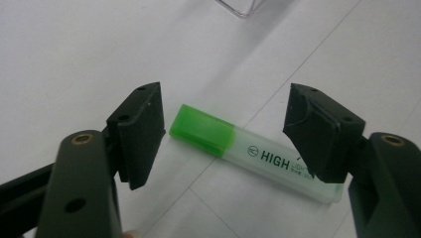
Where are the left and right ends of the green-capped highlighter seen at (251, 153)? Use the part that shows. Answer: (176, 117) and (341, 196)
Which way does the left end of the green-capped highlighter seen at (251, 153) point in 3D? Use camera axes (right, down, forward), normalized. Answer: x=-0.90, y=-0.42, z=0.07
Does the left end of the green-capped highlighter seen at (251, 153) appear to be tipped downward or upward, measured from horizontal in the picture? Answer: up
